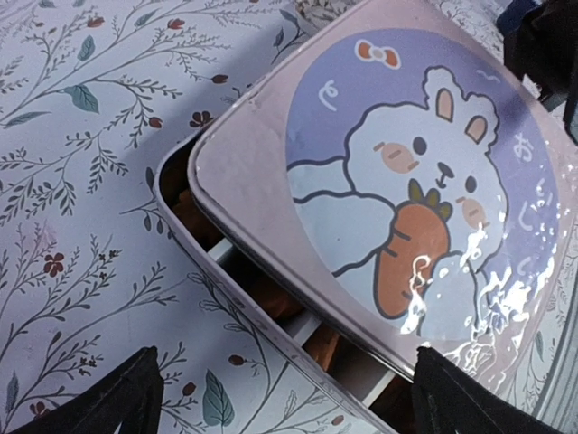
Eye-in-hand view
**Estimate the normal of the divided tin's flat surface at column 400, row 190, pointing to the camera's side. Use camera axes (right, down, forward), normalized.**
[0.14, -0.22, -0.97]

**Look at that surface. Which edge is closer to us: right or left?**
the left edge

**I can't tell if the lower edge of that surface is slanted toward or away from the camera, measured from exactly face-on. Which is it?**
toward

